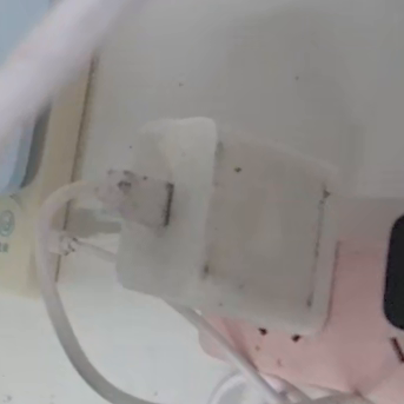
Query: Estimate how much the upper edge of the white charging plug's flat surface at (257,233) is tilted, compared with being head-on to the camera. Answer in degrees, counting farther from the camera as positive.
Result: -3
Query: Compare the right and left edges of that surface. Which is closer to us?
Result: the left edge
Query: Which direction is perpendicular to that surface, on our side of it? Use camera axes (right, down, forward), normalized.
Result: [0.76, 0.01, -0.65]
